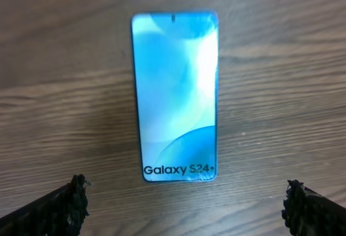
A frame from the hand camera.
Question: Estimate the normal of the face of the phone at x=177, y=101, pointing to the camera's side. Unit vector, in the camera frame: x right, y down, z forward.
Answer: x=-0.04, y=0.21, z=-0.98

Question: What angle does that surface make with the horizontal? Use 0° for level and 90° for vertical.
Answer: 0°

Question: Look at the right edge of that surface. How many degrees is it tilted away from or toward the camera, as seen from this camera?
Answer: Toward by 1°

